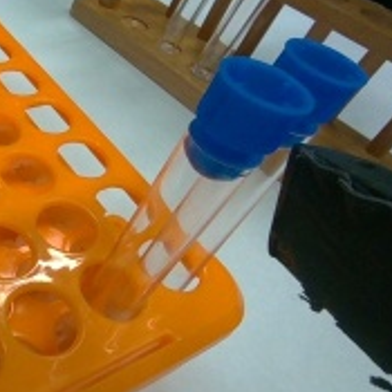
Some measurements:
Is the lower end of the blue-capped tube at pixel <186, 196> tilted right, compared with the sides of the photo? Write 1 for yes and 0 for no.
0
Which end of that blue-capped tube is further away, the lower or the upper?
lower
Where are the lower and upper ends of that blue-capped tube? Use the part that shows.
<100, 314> and <278, 69>
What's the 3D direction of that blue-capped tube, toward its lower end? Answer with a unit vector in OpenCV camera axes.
x=-0.43, y=0.61, z=0.67
